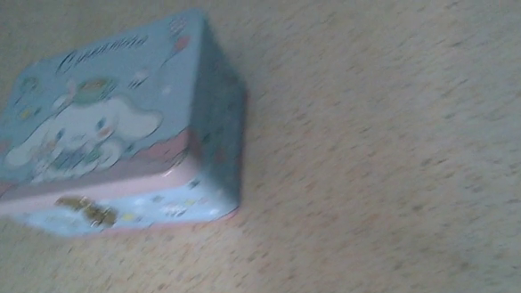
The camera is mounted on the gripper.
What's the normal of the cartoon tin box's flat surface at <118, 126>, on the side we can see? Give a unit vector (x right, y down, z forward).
(-0.38, -0.53, -0.76)
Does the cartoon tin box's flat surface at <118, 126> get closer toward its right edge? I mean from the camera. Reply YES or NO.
YES
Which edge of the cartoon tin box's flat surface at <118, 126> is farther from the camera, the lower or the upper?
the upper edge
